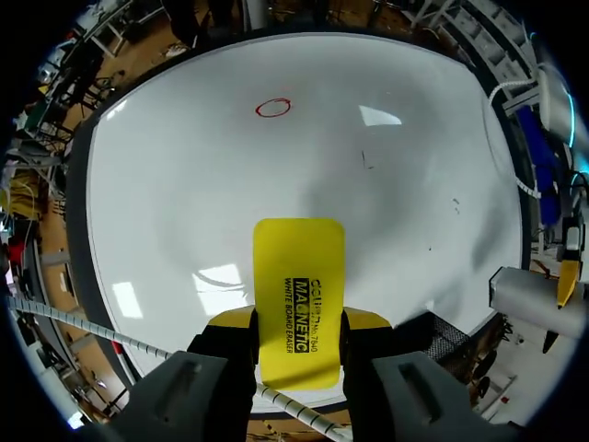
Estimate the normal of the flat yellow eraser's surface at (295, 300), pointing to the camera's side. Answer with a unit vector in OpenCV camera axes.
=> x=-0.02, y=-0.15, z=-0.99
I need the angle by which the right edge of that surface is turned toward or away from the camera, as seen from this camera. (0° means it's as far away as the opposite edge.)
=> toward by 1 deg
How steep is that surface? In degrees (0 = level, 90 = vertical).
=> 8 deg
